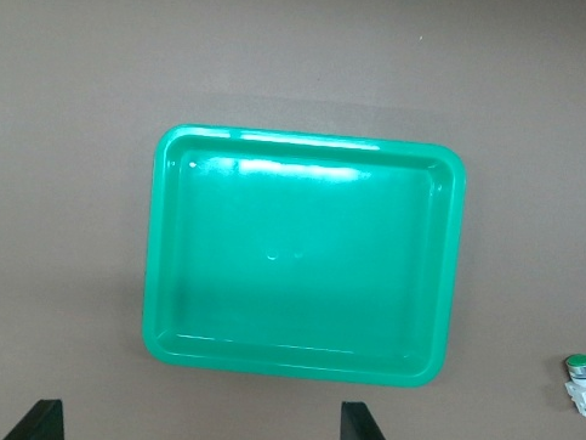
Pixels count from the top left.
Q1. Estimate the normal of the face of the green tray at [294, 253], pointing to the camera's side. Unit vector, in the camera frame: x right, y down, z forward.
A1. [0.09, 0.04, -1.00]

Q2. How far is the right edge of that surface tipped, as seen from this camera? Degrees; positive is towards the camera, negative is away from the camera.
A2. -5

